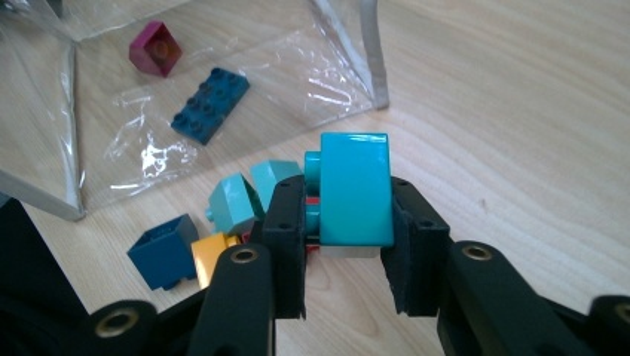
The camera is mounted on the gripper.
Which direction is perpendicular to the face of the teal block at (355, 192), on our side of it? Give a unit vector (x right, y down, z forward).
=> [-0.08, -0.35, -0.93]
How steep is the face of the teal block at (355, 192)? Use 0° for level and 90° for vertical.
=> 5 degrees
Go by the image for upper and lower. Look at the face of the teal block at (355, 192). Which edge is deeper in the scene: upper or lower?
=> Upper
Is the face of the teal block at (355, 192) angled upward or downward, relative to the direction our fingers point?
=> Up
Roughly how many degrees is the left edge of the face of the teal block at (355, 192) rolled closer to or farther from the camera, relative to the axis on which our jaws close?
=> Farther by 5 degrees
